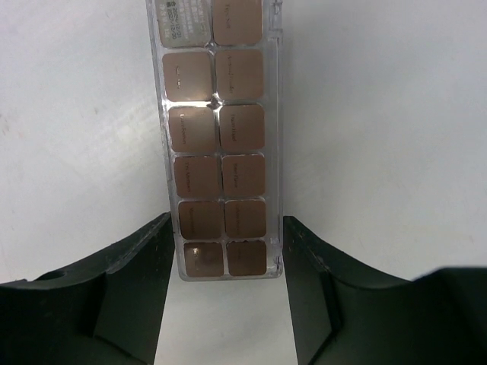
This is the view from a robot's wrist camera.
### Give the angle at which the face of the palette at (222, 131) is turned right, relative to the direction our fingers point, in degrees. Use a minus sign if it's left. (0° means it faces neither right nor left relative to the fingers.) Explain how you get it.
Normal (right, down, forward): (0.05, 0.31, -0.95)
Fingers: (0.00, -0.76, 0.65)
Result: 3

